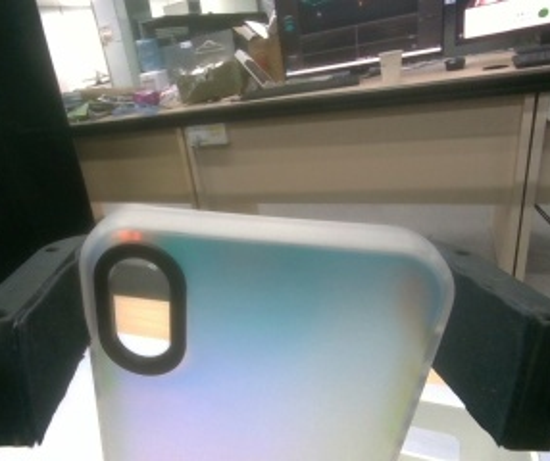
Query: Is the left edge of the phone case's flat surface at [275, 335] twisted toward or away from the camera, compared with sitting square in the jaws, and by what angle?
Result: away by 5°
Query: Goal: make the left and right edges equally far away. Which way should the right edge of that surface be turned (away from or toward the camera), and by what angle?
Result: turn it toward the camera by 4°
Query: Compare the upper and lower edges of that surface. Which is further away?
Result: lower
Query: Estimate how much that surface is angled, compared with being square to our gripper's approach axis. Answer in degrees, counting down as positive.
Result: 4
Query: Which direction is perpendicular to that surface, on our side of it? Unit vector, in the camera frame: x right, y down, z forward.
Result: [0.06, 0.37, -0.93]
